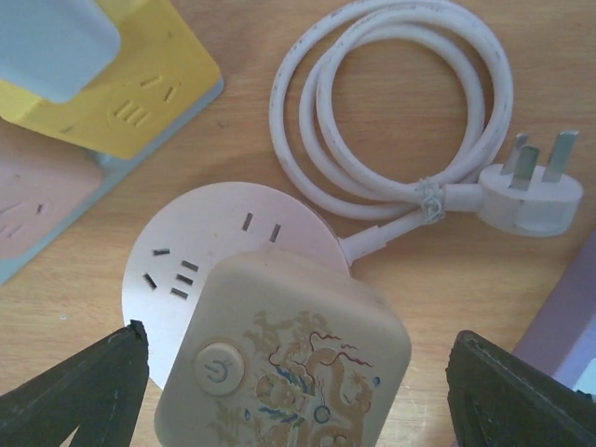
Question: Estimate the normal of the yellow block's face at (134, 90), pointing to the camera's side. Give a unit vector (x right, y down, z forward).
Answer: (0.62, 0.78, -0.08)

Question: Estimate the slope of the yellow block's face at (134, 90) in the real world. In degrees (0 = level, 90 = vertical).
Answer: 89°

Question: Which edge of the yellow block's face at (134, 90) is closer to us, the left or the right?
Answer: left

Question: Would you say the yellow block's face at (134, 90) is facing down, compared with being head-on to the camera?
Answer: yep

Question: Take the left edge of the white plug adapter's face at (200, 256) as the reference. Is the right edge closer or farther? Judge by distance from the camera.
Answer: closer

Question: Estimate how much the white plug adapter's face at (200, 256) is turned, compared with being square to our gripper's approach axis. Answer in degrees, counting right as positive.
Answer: -7

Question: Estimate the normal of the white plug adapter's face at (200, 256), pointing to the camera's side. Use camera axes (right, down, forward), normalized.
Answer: (-0.11, -0.02, -0.99)

